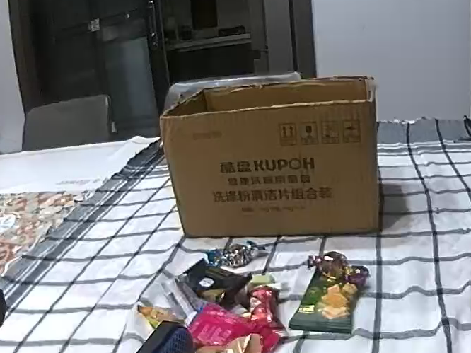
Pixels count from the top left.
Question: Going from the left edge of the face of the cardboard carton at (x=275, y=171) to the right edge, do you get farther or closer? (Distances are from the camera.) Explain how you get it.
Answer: Normal (right, down, forward): [-0.27, 0.41, -0.87]
Result: Closer

